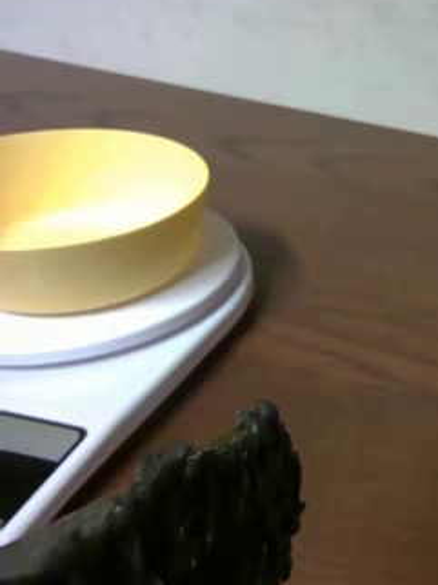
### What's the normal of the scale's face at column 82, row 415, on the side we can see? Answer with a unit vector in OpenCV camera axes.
x=-0.15, y=-0.77, z=-0.62

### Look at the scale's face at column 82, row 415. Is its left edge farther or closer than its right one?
farther

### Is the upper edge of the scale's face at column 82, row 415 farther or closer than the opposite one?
farther

